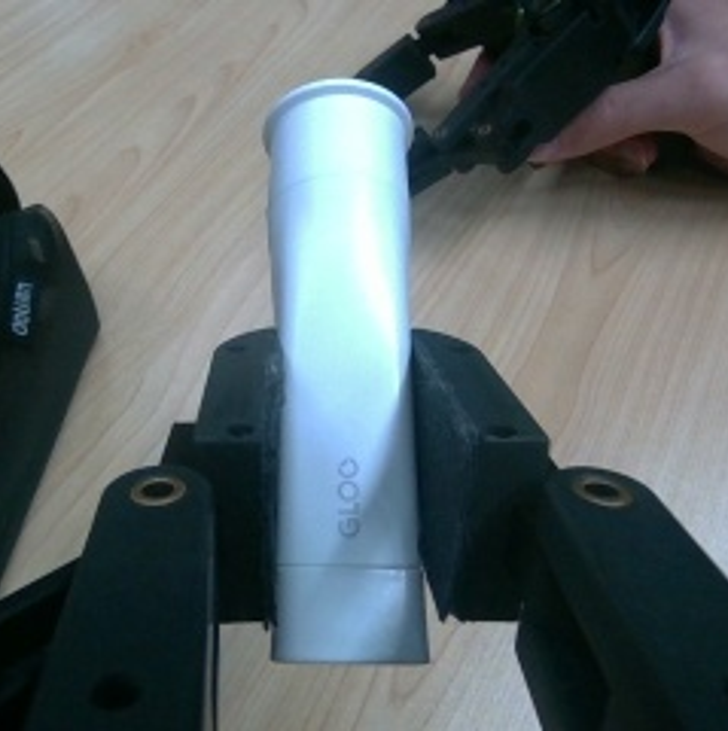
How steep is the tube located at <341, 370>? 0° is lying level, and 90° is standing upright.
15 degrees.
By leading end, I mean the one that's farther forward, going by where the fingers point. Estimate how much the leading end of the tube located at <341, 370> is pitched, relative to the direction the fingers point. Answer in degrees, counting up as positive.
53
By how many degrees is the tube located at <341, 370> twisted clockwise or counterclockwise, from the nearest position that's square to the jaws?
2 degrees clockwise.
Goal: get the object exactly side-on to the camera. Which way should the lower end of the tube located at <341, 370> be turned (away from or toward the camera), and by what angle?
Turn it 23 degrees away from the camera.
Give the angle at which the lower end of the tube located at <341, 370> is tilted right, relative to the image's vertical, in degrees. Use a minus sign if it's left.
0
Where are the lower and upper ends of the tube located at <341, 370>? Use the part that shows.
<343, 663> and <339, 79>
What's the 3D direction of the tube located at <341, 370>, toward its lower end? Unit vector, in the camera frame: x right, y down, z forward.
x=0.02, y=0.94, z=-0.34
